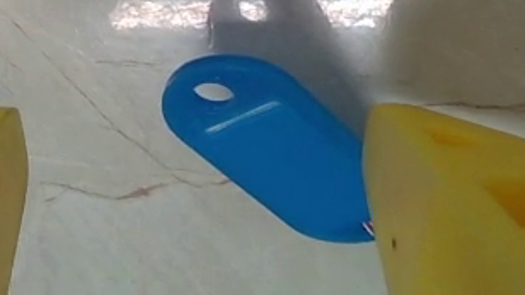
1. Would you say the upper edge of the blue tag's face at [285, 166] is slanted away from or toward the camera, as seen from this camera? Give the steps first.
Normal (right, down, forward): [-0.01, 0.80, -0.60]
Result: Toward the camera
